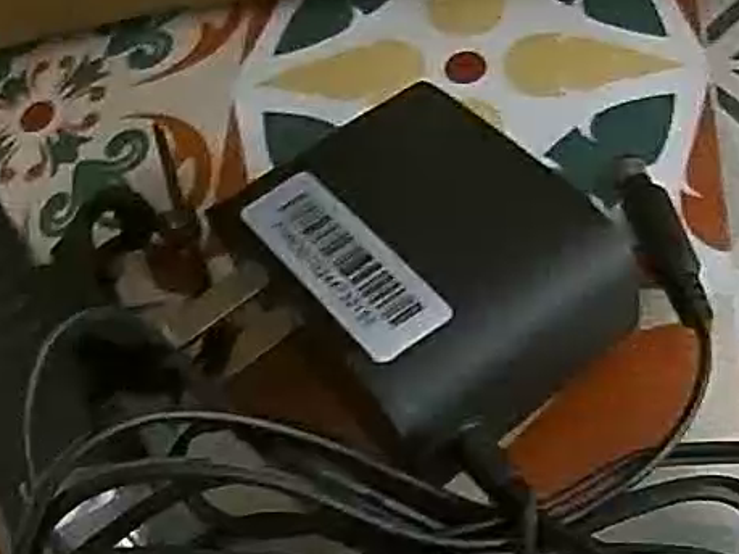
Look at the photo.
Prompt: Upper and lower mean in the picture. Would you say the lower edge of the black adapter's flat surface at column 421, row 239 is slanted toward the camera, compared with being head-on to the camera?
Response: Yes

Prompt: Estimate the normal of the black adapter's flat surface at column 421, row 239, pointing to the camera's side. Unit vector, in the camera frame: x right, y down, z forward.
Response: x=-0.20, y=-0.61, z=-0.76

